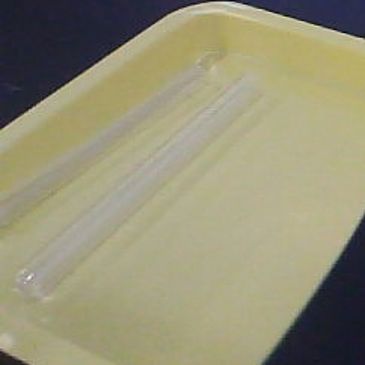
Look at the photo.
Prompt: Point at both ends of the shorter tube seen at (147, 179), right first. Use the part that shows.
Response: (254, 81) and (23, 294)

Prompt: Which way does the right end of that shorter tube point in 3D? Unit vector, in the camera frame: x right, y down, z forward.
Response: (0.60, -0.62, 0.51)

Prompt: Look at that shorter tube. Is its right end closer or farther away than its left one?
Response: Farther away

